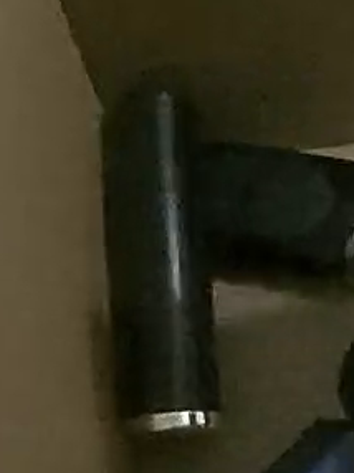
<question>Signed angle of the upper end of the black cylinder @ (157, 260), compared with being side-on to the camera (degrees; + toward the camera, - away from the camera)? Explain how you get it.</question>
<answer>Ends: upper (143, 86); lower (176, 434)
Axis, lower to upper (right, down, forward): [-0.09, -0.91, 0.40]
Result: -23</answer>
